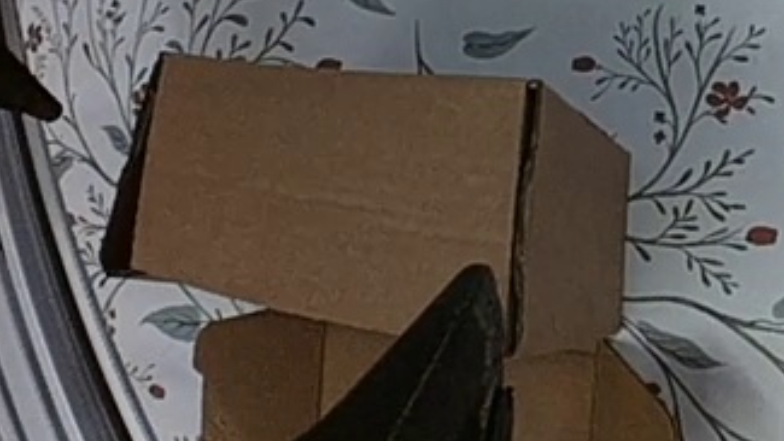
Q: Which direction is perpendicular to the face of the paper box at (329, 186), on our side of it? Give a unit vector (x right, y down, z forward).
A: x=-0.44, y=-0.08, z=-0.89
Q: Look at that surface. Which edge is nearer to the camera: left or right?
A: the right edge
